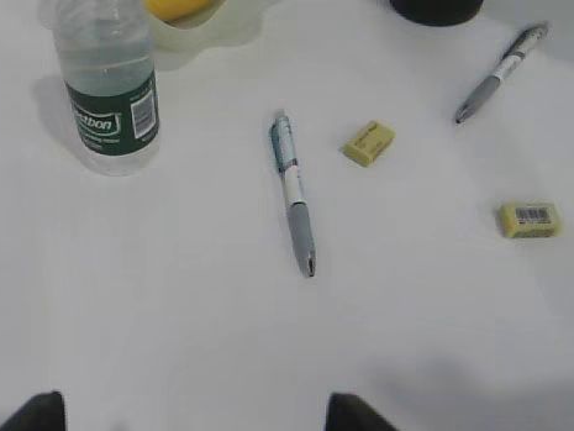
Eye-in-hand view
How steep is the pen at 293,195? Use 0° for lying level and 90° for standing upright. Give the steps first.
Ends: upper 276,111; lower 310,276
Axis, lower to upper (right, down, forward): (-0.16, -0.79, 0.59)
Up: (0.11, -0.61, -0.79)
Result: 0°
